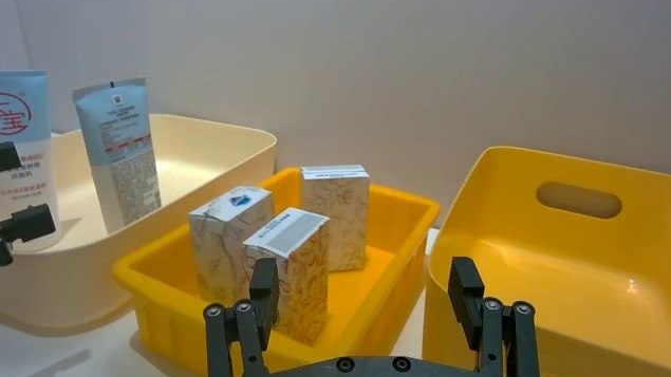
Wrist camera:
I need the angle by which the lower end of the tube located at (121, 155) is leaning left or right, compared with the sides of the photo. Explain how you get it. Ends: lower (136, 227); upper (106, 79)
Result: 12° right.
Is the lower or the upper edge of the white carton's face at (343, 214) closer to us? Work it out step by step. Normal (right, down, forward): [0.23, 0.37, -0.90]
Result: Upper.
